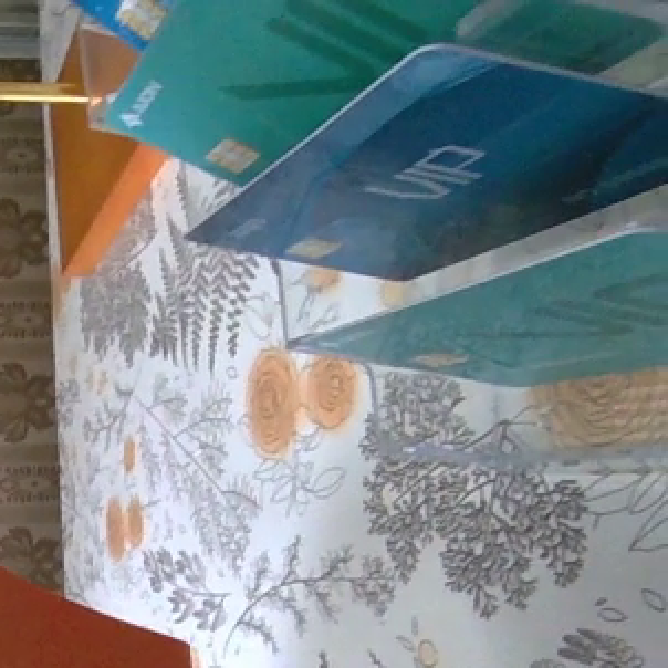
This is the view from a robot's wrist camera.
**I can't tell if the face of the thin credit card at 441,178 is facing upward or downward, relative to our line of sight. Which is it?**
Downward

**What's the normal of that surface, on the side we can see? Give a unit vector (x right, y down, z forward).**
(-0.11, 0.97, -0.23)

